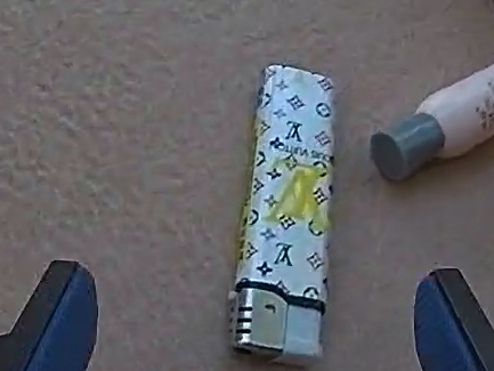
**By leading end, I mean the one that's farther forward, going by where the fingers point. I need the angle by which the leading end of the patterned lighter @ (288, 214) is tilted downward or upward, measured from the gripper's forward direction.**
41° up

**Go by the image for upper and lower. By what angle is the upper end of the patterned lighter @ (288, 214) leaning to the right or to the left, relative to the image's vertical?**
6° right

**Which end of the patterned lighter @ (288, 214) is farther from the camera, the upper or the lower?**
Upper

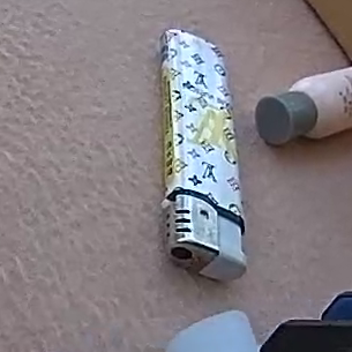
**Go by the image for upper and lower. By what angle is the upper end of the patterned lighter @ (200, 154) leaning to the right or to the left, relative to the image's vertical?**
3° left

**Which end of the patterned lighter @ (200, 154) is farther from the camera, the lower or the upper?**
Upper

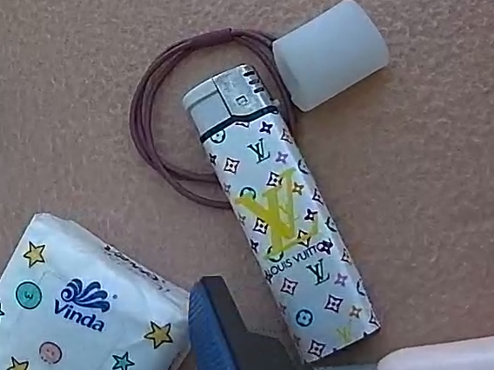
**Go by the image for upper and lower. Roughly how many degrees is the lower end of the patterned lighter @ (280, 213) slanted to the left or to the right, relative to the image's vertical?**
26° right

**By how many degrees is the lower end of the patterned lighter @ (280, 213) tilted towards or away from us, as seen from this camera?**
7° towards

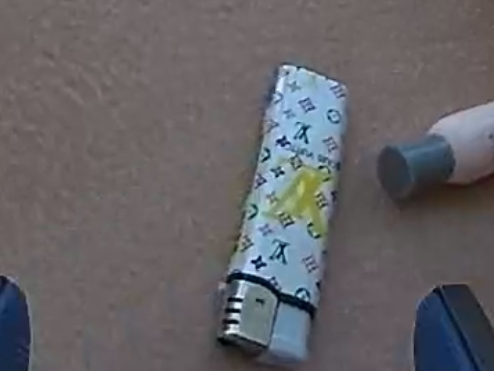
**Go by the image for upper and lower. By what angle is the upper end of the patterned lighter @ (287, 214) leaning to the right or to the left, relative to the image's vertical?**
12° right

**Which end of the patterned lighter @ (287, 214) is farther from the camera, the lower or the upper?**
Upper

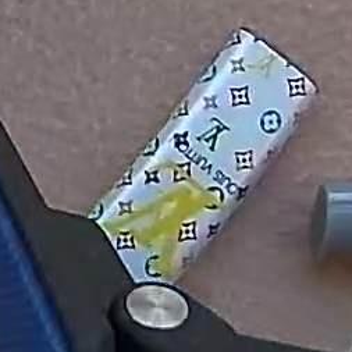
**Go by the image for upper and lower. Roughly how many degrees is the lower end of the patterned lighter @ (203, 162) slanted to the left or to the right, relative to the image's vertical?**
38° left

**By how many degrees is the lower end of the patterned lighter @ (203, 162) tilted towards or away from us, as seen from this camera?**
8° towards

